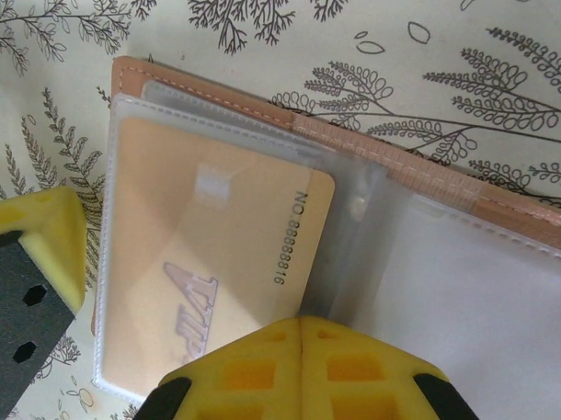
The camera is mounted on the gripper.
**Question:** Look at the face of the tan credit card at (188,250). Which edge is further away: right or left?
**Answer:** the left edge

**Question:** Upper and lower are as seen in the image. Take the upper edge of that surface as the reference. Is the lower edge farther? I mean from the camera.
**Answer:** yes

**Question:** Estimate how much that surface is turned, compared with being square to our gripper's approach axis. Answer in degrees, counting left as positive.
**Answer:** 19

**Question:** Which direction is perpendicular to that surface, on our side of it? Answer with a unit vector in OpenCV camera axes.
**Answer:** [-0.36, 0.25, -0.90]

